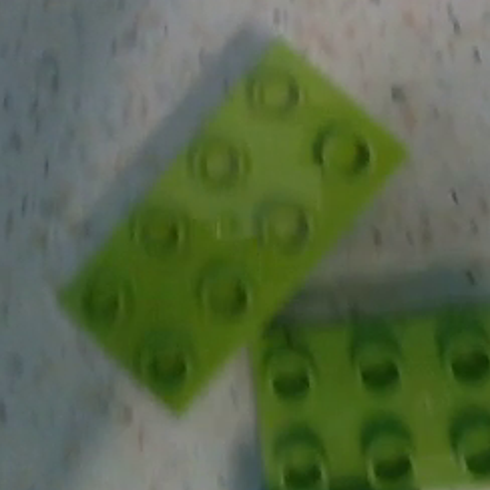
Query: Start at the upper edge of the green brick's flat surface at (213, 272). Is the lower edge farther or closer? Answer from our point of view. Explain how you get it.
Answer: Normal (right, down, forward): (-0.18, 0.16, -0.97)
Result: Farther
